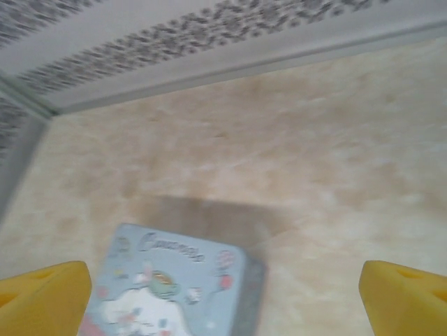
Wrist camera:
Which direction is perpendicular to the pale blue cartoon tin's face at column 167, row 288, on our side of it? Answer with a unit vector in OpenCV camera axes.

x=-0.42, y=-0.42, z=-0.80

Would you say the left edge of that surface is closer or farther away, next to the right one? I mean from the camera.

farther away

